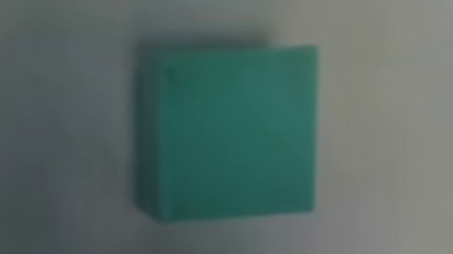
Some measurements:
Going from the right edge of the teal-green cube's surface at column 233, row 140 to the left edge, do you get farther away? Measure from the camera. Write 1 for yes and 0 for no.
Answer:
0
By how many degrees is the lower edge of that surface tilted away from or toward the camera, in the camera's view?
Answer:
Away from the camera by 1°
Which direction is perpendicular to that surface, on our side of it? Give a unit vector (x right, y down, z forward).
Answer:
x=0.21, y=0.00, z=-0.98
